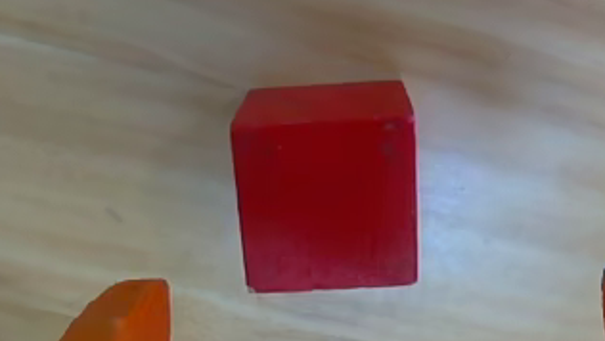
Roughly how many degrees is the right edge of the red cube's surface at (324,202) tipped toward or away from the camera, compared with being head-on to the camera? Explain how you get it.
Normal (right, down, forward): (-0.03, 0.27, -0.96)
Result: 0°
